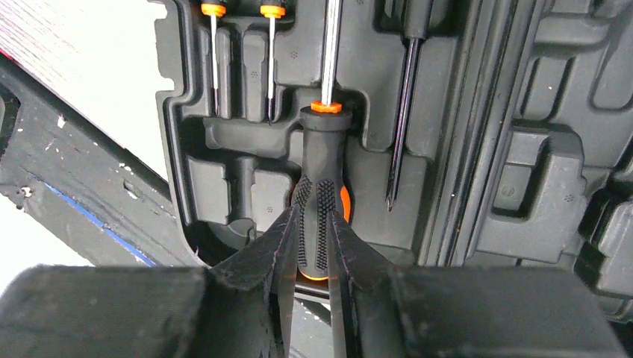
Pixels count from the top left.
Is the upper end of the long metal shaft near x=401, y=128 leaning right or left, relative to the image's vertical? right
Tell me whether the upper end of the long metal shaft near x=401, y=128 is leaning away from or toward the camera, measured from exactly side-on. toward
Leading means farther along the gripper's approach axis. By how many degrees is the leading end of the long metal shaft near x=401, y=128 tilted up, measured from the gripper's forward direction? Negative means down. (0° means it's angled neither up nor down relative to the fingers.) 65
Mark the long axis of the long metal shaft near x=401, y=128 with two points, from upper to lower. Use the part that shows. x=414, y=38 and x=389, y=210
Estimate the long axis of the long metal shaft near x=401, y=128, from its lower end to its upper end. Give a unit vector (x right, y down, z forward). x=0.04, y=-0.91, z=-0.42
